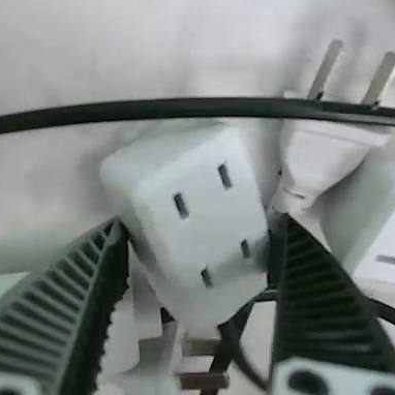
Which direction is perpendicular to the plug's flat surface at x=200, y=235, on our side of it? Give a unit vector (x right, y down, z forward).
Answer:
x=0.39, y=0.40, z=-0.83
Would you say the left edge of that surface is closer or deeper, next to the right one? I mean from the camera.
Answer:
Closer
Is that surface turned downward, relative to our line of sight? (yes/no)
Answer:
Yes
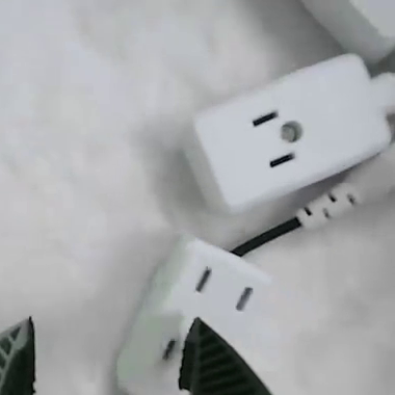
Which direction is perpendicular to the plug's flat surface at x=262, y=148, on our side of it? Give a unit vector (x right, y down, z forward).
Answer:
x=0.14, y=-0.12, z=-0.98
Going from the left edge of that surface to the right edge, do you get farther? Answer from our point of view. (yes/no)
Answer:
Yes
